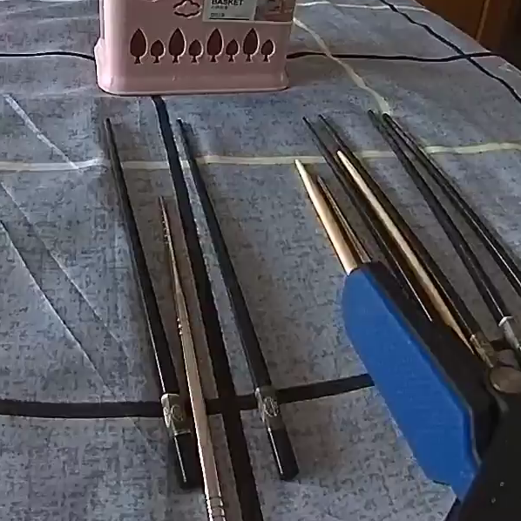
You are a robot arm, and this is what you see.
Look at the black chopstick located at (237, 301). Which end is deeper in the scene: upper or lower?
Upper
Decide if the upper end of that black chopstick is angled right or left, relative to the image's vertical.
Left
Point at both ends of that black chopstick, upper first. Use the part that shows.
(179, 121) and (290, 479)
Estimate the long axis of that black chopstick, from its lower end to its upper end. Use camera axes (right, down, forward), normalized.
(-0.28, -0.72, 0.64)
